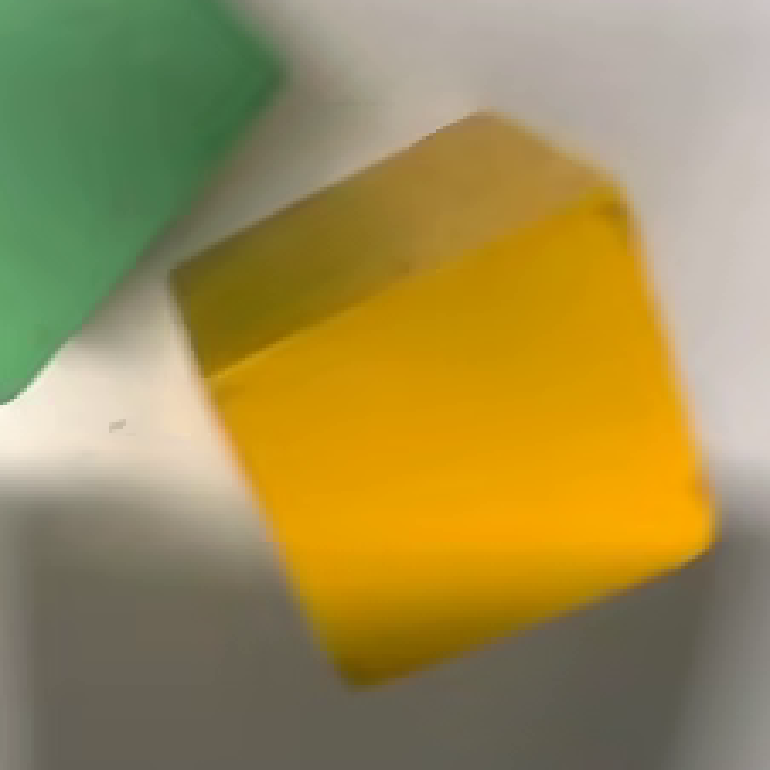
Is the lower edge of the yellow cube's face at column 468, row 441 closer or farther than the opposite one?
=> farther
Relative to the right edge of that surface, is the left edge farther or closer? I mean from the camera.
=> closer
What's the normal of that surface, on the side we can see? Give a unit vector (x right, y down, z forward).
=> [0.22, 0.32, -0.92]
